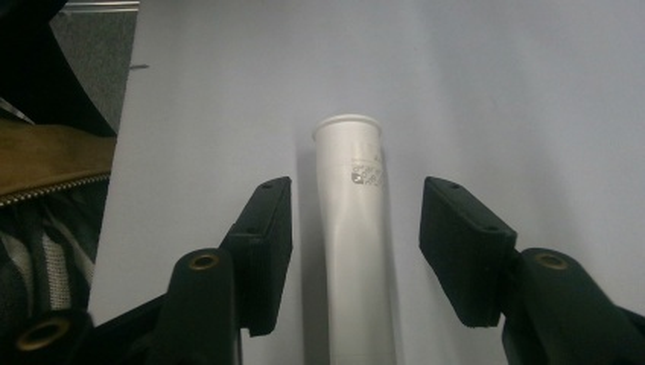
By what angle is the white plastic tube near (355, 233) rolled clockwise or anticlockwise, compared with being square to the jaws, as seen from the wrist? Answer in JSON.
{"direction": "anticlockwise", "degrees": 2}

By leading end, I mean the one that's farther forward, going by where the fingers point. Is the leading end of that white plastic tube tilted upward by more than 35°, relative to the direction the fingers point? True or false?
True.

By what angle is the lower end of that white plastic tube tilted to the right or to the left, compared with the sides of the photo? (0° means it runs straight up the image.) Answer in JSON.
{"direction": "right", "degrees": 3}

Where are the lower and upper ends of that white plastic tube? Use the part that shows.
(362, 364) and (348, 115)

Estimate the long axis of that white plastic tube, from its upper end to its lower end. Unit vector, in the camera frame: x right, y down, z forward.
x=0.03, y=0.96, z=-0.27

